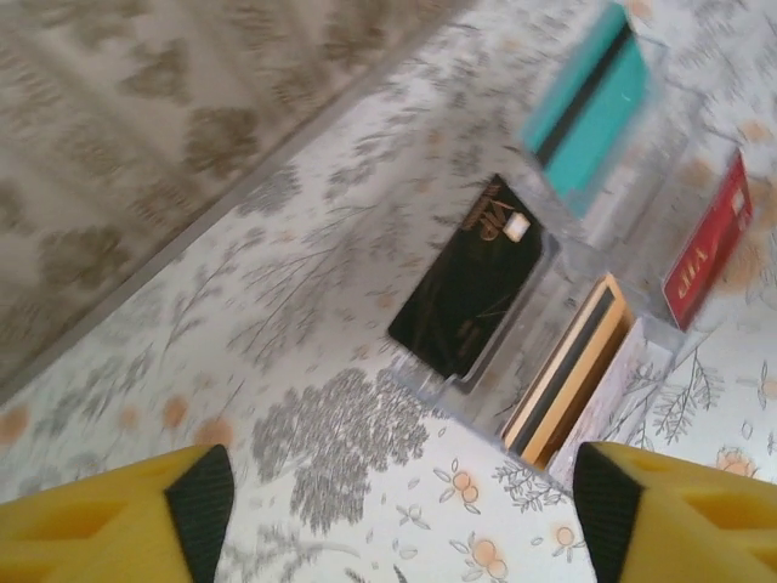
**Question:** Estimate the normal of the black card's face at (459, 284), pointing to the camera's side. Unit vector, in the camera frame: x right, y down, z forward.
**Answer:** [0.32, 0.03, -0.95]

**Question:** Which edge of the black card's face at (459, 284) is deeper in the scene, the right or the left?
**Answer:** The right edge.

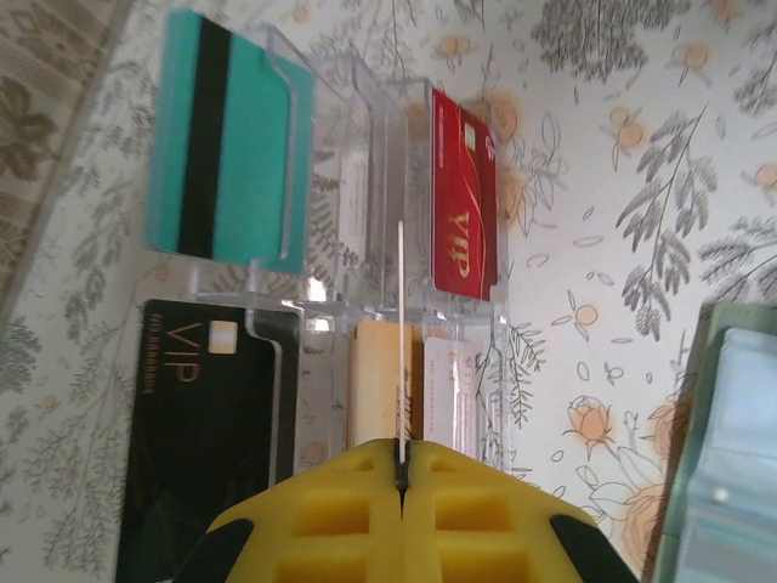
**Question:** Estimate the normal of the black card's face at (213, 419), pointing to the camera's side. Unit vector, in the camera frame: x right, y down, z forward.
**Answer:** [0.43, -0.14, -0.89]

